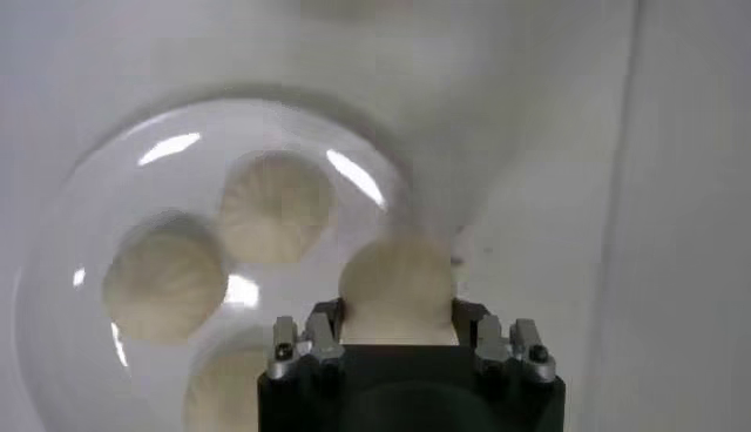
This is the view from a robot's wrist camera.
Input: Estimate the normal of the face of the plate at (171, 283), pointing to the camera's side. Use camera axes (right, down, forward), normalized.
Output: x=0.19, y=0.06, z=-0.98
